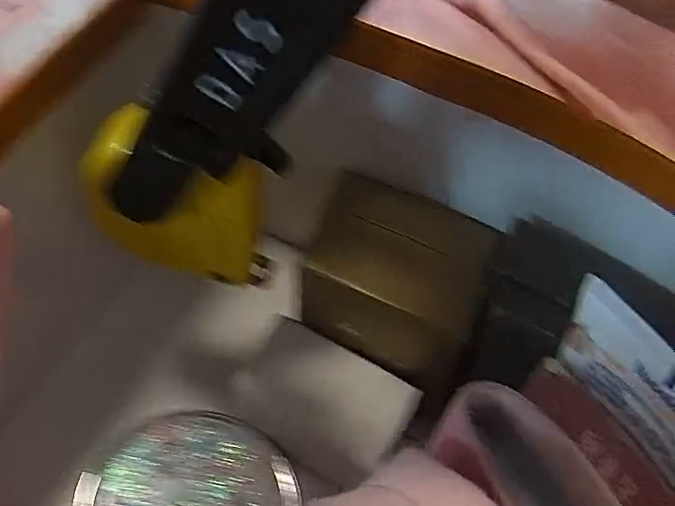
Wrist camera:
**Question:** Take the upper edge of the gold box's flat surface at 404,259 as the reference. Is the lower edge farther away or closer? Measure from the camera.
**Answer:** closer

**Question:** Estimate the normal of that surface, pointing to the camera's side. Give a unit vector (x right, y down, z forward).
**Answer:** x=-0.02, y=-0.59, z=-0.81

